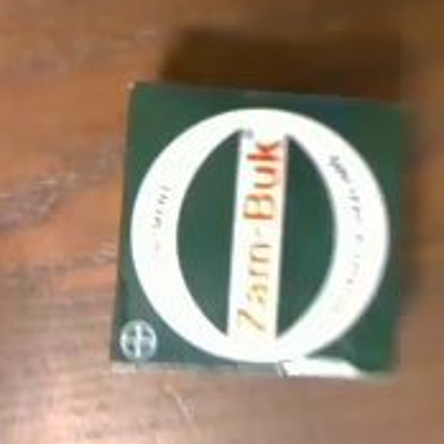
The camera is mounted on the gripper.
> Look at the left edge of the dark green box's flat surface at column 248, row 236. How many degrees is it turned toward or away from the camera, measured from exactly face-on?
away by 6°
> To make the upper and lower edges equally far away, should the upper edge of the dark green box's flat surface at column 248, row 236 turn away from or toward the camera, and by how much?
turn it away from the camera by 5°
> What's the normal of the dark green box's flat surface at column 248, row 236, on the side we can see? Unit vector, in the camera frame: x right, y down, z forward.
[-0.13, 0.07, -0.99]
